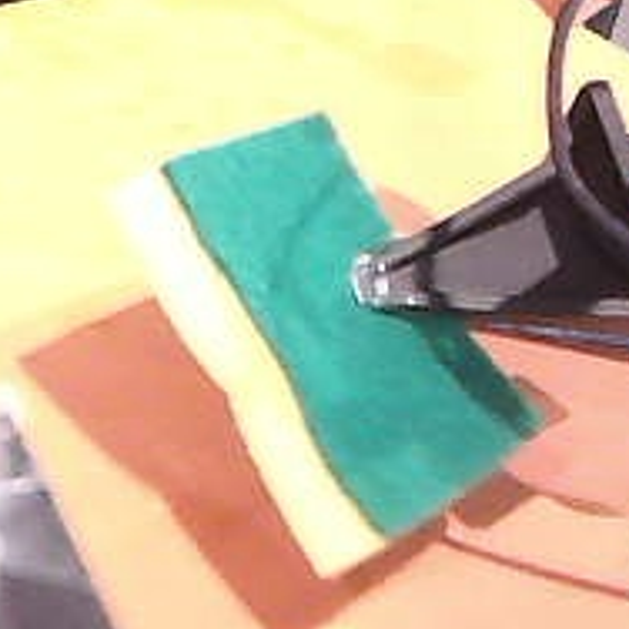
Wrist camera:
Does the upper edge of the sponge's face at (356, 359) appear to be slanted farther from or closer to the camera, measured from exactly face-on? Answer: Farther
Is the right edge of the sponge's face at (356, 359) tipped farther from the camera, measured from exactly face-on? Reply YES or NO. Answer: YES
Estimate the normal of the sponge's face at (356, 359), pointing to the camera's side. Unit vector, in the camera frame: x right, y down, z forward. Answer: (0.56, -0.37, -0.74)
